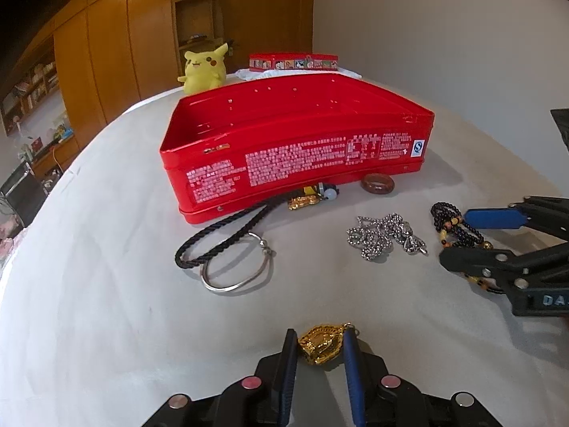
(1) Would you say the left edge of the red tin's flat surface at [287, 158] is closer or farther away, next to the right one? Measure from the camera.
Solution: Closer.
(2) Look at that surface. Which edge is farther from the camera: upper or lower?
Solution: Lower.
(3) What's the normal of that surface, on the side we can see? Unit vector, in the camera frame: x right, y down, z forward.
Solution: x=0.31, y=0.58, z=-0.76
